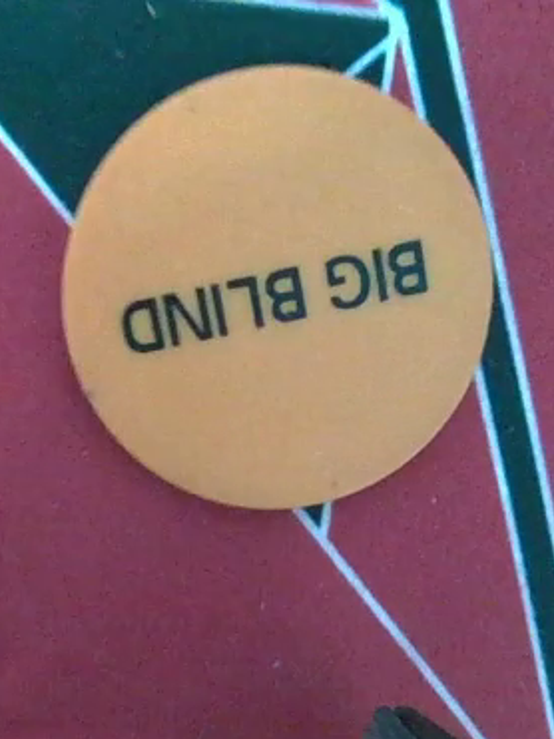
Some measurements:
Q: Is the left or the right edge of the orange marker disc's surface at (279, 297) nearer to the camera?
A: Left
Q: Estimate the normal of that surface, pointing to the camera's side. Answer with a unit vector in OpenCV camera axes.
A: [0.20, 0.07, -0.98]
